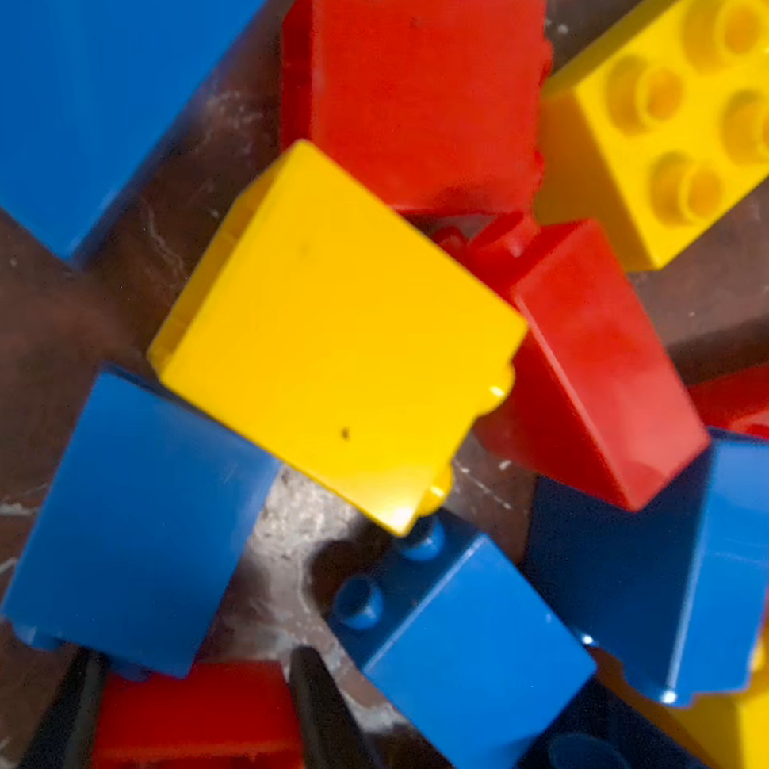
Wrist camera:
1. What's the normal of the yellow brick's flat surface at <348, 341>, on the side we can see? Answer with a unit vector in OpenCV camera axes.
[0.45, 0.14, -0.88]
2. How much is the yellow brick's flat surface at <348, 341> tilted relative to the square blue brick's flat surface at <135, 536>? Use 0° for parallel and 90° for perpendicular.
1°
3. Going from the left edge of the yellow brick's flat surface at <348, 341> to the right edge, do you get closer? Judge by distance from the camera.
no
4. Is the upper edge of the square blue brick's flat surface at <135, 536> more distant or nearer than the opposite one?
nearer
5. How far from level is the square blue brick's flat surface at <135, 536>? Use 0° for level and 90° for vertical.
2°
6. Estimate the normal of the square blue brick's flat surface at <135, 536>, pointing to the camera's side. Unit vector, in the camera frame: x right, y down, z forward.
[0.44, 0.14, -0.89]
